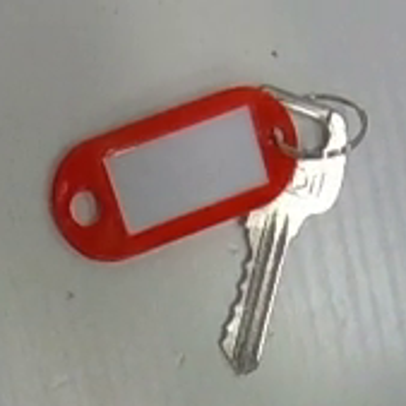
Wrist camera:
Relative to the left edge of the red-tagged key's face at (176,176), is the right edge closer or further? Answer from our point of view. further
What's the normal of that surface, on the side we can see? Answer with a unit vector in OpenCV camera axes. x=0.35, y=-0.13, z=-0.93
